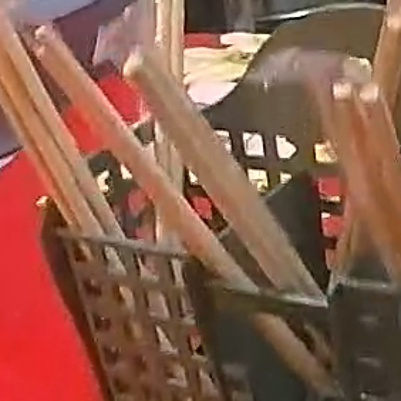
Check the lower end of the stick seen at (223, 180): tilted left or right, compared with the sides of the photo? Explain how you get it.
Ends: lower (313, 306); upper (135, 52)
Result: Right.

